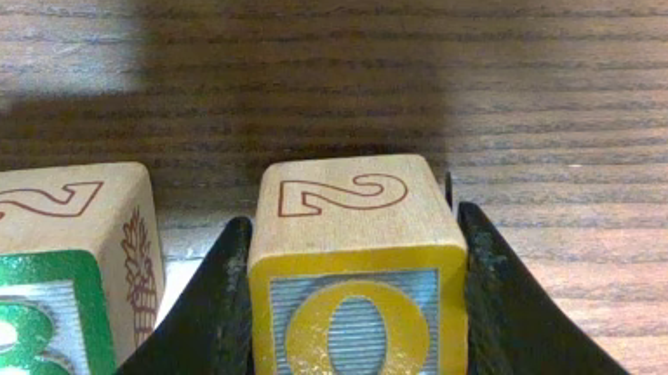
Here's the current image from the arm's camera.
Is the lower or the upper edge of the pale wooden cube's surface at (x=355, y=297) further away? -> lower
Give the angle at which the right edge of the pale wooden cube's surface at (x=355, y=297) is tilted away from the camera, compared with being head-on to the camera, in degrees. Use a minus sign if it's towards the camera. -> 6
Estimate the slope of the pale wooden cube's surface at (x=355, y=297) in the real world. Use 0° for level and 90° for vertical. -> 3°
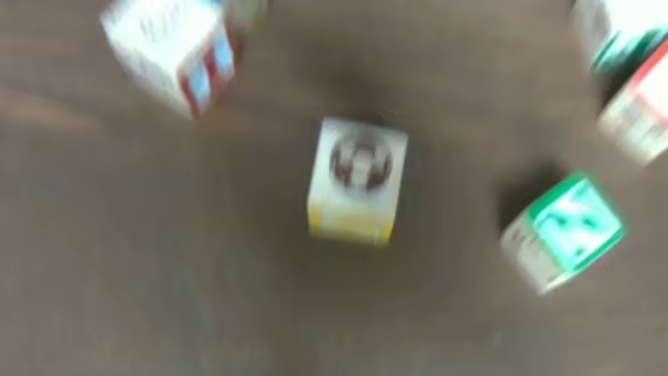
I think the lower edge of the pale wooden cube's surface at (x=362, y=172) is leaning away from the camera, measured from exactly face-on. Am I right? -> no
